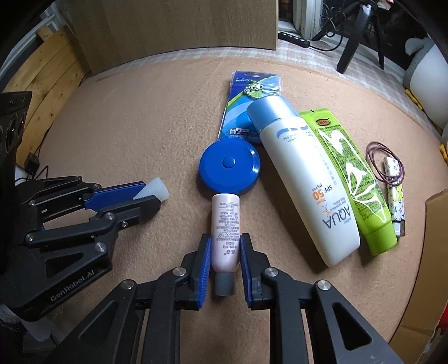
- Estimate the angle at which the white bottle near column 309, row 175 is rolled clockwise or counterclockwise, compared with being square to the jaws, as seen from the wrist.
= 25° counterclockwise
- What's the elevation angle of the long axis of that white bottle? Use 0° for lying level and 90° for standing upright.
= 5°
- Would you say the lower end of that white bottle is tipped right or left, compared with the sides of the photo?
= right
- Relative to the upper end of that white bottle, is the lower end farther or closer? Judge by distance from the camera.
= closer
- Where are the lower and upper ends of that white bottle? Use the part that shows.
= column 345, row 260 and column 259, row 97
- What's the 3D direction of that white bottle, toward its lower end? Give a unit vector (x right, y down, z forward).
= [0.37, 0.87, -0.32]
